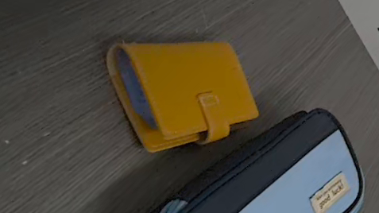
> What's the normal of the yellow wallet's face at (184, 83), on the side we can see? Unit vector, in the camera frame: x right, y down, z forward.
(0.63, -0.37, -0.68)
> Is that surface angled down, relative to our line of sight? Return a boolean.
false
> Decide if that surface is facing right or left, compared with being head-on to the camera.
right
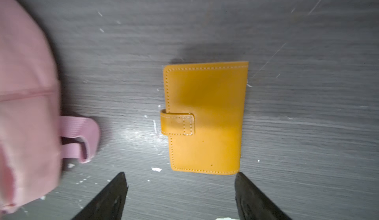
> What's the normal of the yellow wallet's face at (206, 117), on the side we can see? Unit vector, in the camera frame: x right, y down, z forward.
(-0.09, 0.32, -0.94)
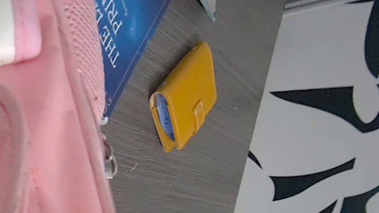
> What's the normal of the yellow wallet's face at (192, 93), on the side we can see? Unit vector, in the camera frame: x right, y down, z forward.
(0.89, -0.05, -0.46)
